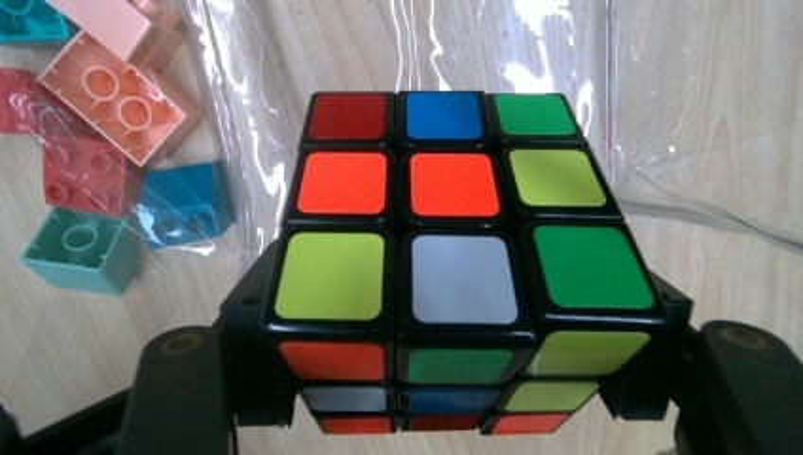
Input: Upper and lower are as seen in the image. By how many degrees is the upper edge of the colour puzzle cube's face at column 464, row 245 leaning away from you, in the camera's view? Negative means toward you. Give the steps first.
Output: Normal (right, down, forward): [-0.01, -0.59, -0.81]
Result: 34
